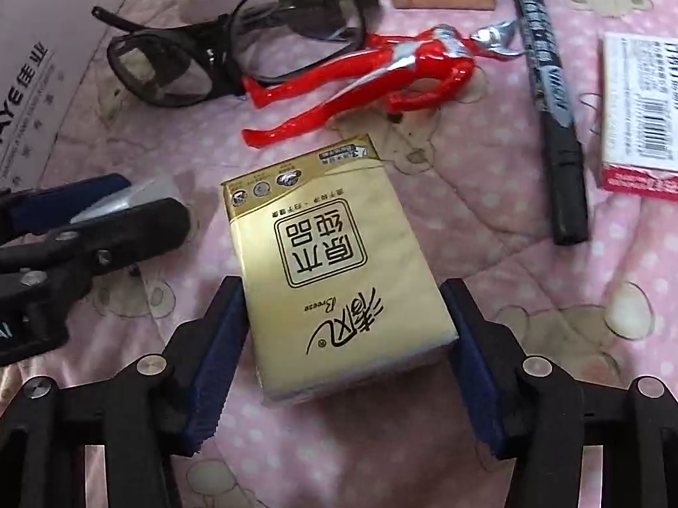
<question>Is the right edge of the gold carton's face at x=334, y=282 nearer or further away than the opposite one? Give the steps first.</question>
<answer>Normal (right, down, forward): [-0.18, -0.39, -0.91]
Result: Nearer.</answer>
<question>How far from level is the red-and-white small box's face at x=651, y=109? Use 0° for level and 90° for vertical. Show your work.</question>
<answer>Normal (right, down, forward): [-0.43, -0.41, -0.80]
Up: [-0.28, -0.27, -0.92]
Result: 13 degrees.</answer>
